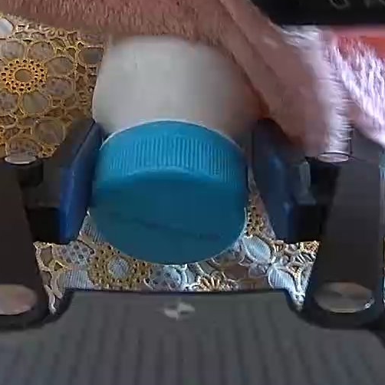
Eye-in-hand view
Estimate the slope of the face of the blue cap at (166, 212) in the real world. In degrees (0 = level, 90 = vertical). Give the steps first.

Normal (right, down, forward): x=-0.02, y=0.76, z=-0.65
Up: x=0.17, y=-0.48, z=-0.86
Result: 78°

